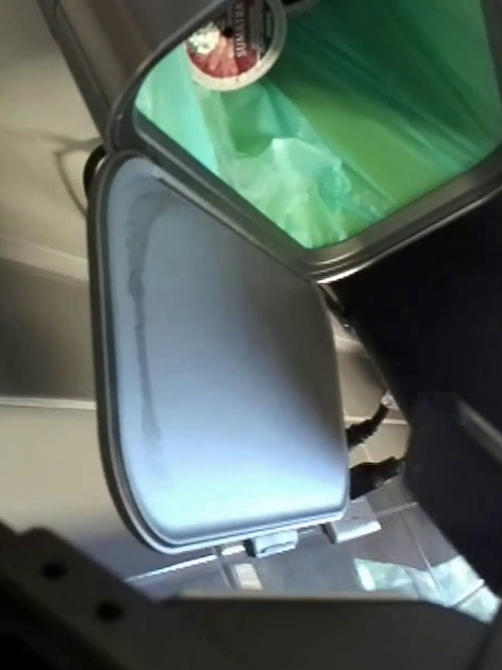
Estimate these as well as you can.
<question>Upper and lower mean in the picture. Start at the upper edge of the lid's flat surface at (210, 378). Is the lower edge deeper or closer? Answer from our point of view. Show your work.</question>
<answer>Normal (right, down, forward): (0.93, -0.16, -0.33)
Result: closer</answer>
